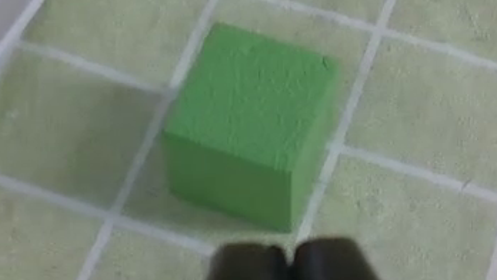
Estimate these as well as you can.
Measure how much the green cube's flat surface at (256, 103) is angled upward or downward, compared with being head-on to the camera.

upward by 30°

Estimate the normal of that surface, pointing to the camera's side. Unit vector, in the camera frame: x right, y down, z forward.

x=0.00, y=-0.48, z=-0.88

